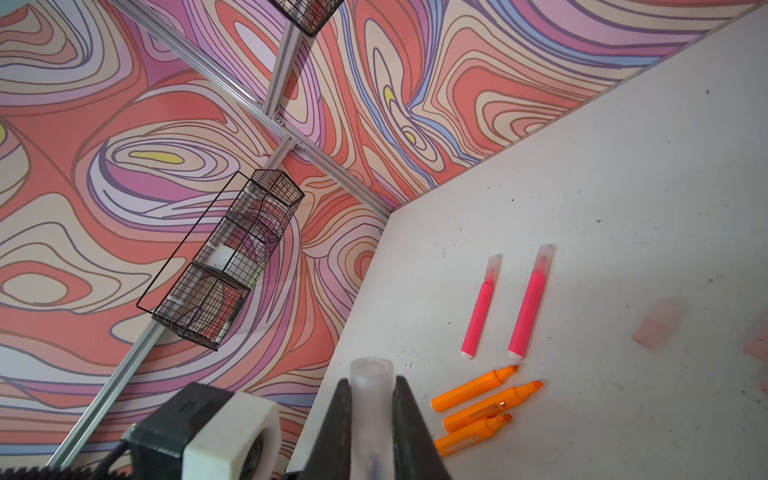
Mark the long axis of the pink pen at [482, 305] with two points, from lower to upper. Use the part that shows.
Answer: [465, 358] and [498, 253]
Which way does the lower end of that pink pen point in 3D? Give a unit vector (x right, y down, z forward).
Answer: (-0.43, 0.82, -0.37)
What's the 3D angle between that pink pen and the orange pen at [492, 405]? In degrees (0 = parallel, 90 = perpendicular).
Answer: 50°
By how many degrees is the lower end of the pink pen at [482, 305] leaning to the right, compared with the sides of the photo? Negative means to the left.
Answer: -17
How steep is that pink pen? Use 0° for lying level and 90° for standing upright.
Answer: 1°
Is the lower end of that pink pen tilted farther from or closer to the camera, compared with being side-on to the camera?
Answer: closer to the camera
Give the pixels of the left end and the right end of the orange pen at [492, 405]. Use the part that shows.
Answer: [444, 426] and [543, 383]
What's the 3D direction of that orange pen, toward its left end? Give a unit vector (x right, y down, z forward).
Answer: (-0.69, 0.60, 0.40)
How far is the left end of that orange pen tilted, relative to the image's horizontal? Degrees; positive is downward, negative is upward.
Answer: 23
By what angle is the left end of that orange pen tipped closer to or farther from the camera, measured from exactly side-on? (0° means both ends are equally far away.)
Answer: 23° farther from the camera
